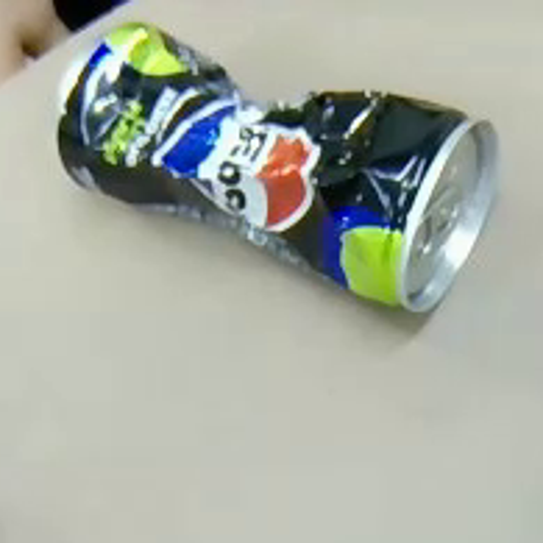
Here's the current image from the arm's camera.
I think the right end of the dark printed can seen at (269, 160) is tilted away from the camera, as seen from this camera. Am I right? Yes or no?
No

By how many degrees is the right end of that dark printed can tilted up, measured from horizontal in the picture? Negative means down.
-20

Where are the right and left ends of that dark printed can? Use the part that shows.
(474, 243) and (60, 91)

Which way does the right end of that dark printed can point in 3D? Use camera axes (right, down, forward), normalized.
(0.80, 0.36, -0.47)

